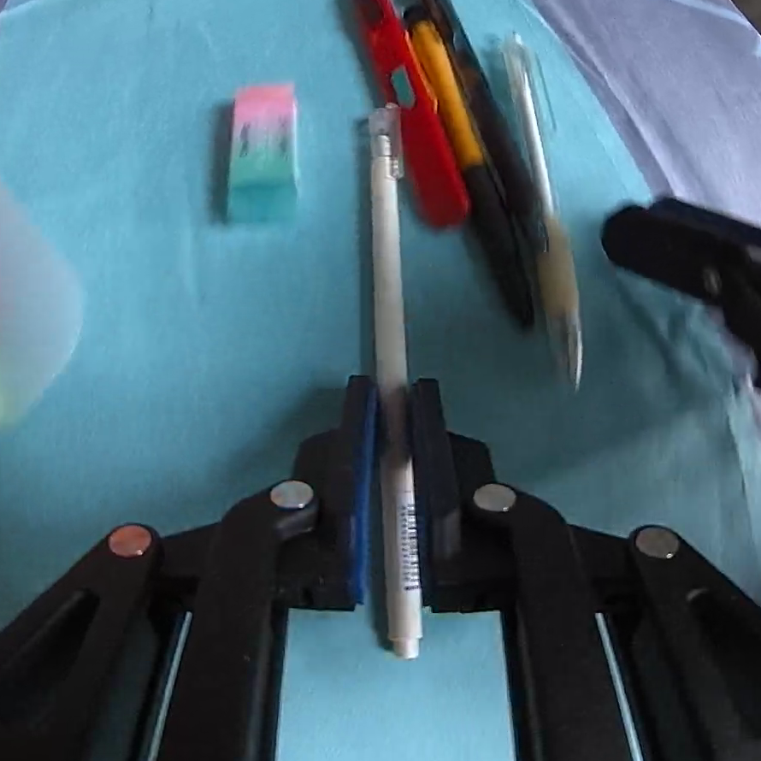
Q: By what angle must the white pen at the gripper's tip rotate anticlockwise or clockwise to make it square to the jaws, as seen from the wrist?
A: Turn it clockwise by 4°
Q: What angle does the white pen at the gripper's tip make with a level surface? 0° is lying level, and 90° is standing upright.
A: 1°
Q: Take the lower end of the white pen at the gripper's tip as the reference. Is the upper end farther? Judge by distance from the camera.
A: Yes
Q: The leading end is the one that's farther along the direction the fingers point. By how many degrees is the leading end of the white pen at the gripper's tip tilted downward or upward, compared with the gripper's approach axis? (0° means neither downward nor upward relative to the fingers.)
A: Upward by 48°
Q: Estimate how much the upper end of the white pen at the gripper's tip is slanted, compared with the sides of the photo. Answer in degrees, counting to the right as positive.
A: -3
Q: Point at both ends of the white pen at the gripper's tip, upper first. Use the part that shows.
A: (381, 105) and (407, 658)
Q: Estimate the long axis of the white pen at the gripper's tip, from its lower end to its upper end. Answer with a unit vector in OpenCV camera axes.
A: x=-0.04, y=-0.97, z=0.23
